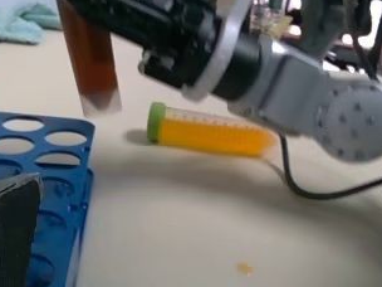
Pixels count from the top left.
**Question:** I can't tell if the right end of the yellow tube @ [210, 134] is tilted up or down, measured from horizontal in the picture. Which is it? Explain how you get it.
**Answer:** Ends: right [275, 146]; left [147, 123]
Result: Down

